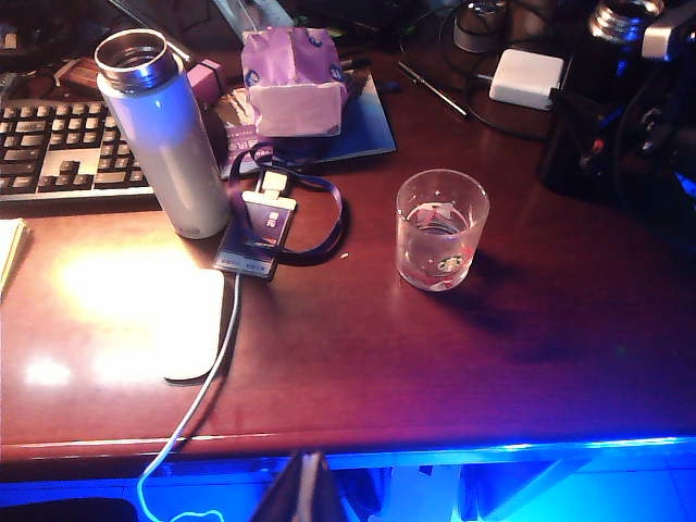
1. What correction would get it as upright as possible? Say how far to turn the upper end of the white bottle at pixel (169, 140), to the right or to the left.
Turn it left by 1°.
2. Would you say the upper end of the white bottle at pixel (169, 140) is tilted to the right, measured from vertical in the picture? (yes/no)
No.
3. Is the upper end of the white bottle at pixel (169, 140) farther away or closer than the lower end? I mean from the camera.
Closer.
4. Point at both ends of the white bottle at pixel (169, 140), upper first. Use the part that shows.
(123, 31) and (209, 236)
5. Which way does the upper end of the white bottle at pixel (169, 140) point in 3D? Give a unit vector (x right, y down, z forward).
x=-0.03, y=-0.58, z=-0.82
